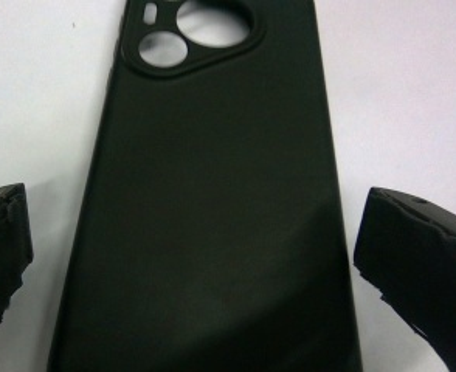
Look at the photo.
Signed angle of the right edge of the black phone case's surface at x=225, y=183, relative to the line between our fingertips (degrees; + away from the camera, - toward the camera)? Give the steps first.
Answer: Normal (right, down, forward): (0.22, -0.40, -0.89)
Line between the fingertips: (0.98, 0.00, 0.19)
Result: 2
